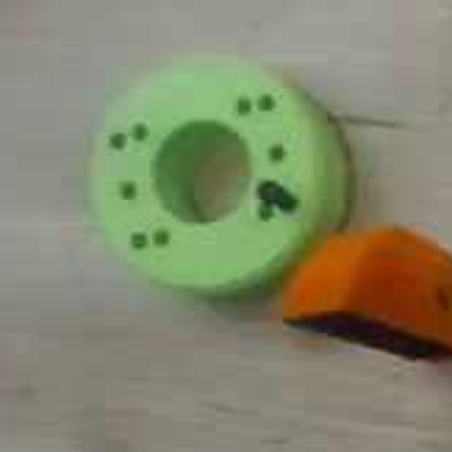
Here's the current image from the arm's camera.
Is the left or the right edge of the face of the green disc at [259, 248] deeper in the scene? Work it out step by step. Normal (right, down, forward): (-0.56, -0.22, -0.80)
Result: left
